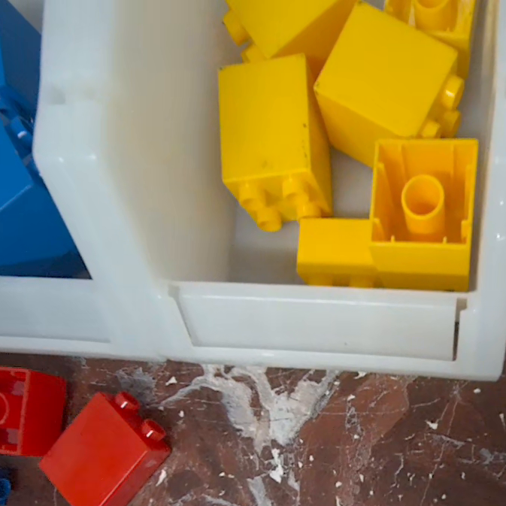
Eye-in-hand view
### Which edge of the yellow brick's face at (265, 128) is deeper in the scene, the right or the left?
Left

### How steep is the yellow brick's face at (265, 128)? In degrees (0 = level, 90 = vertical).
0°

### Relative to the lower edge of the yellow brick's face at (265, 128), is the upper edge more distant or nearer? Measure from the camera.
More distant

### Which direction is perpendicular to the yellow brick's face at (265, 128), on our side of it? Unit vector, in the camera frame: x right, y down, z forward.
[-0.37, -0.36, -0.86]

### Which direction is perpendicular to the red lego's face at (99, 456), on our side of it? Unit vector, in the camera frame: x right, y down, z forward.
[-0.38, -0.36, -0.85]

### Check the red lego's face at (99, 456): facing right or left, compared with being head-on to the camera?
Left

